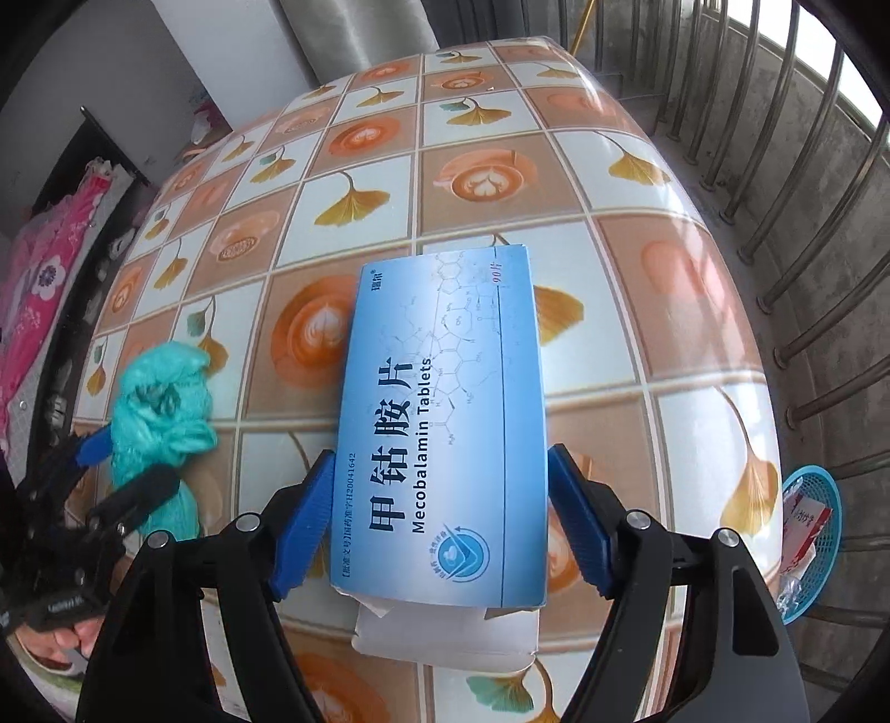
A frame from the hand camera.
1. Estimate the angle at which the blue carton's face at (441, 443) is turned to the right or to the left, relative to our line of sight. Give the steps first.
Normal (right, down, forward): x=-0.19, y=-0.45, z=-0.87
Result: left by 12 degrees
